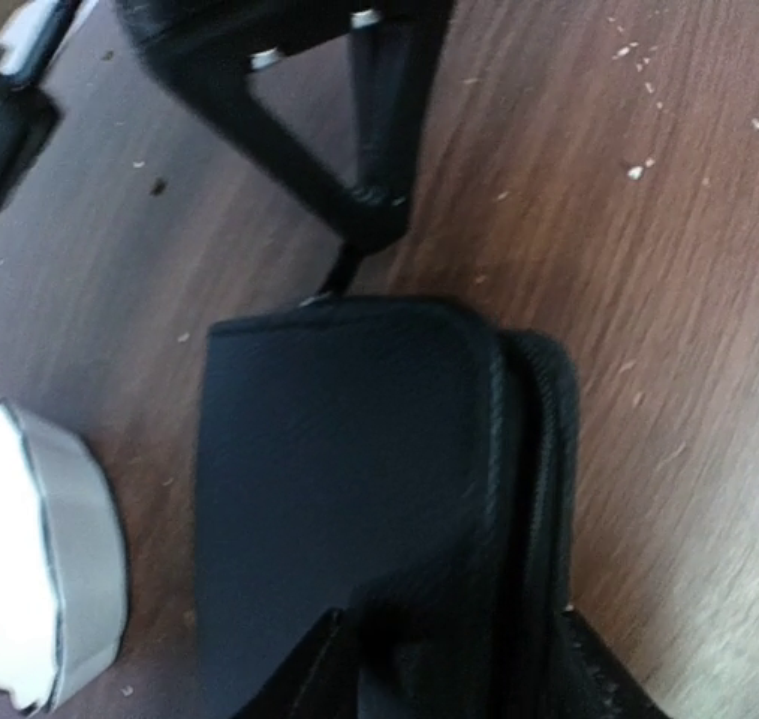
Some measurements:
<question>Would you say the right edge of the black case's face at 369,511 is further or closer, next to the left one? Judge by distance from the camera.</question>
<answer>Closer</answer>
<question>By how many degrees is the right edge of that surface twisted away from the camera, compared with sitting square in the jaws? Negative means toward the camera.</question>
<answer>-31</answer>
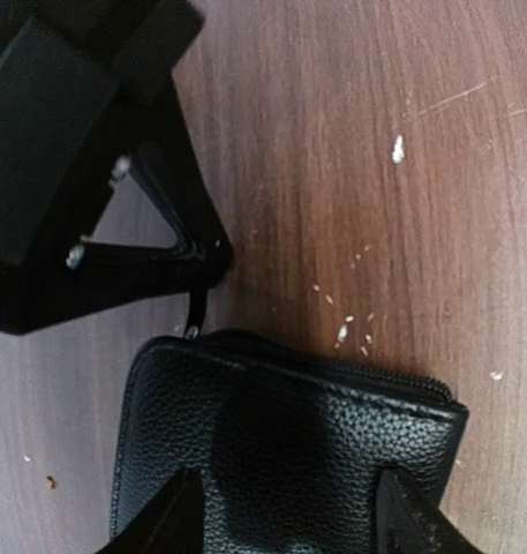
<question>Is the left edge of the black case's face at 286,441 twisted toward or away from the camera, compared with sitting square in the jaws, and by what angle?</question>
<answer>Away from the camera by 15°</answer>
